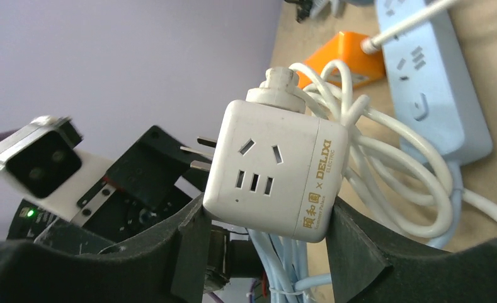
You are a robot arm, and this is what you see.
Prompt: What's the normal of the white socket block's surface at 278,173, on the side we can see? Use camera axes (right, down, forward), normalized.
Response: [-0.11, -0.03, -0.99]

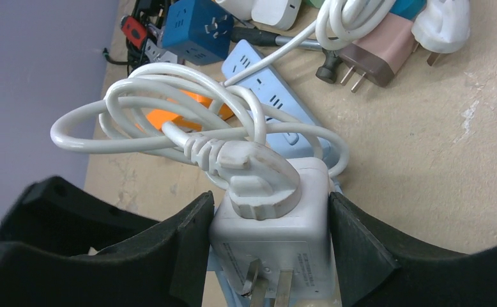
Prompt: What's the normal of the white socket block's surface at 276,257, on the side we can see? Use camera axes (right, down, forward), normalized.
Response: [-0.19, 0.54, -0.82]

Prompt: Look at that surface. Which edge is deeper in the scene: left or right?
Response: left

